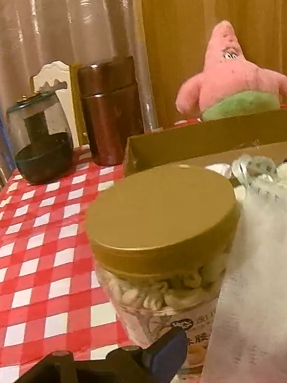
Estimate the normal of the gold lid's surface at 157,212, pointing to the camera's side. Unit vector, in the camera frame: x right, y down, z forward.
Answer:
x=-0.22, y=-0.85, z=-0.48
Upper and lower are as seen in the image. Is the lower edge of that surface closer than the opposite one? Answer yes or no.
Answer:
Yes.
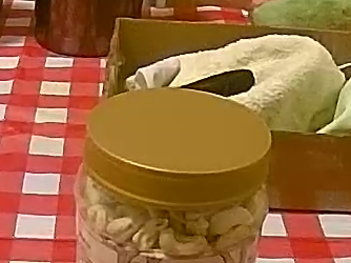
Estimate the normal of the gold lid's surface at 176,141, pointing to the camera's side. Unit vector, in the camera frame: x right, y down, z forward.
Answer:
x=0.08, y=-0.87, z=-0.48
